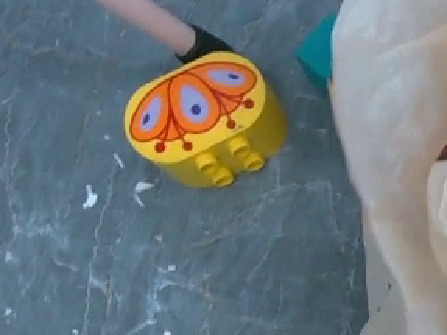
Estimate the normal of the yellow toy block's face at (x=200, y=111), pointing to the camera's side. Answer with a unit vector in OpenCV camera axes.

[-0.34, -0.32, -0.88]

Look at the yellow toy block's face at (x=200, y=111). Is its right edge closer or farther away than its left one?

Closer

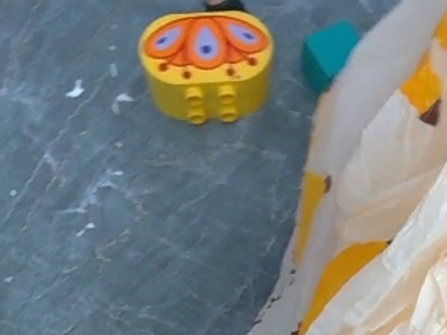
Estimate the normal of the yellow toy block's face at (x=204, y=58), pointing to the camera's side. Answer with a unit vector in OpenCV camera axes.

[-0.03, -0.43, -0.90]

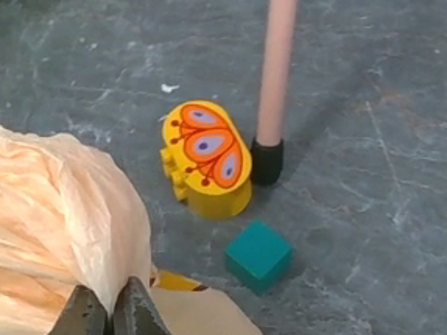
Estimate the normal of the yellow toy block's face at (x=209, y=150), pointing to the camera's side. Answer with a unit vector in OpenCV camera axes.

[-0.04, -0.49, -0.87]

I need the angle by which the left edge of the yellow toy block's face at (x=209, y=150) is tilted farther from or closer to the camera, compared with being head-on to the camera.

Farther by 4°

